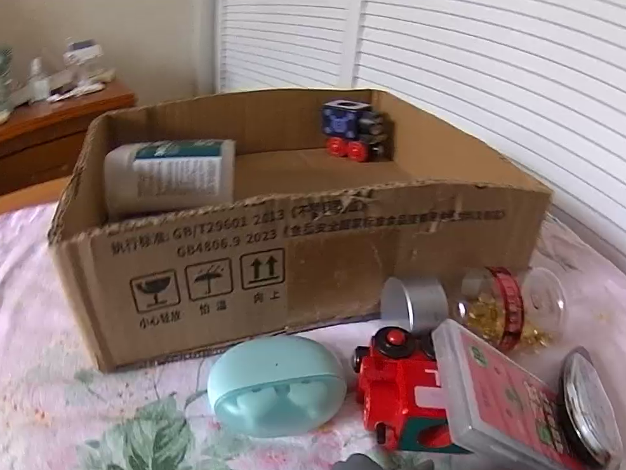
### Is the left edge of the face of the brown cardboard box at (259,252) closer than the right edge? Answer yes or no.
Yes.

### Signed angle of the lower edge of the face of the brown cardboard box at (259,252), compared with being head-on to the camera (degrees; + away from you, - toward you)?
31

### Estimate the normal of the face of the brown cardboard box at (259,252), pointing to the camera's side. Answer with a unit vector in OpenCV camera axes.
[0.32, 0.48, -0.82]

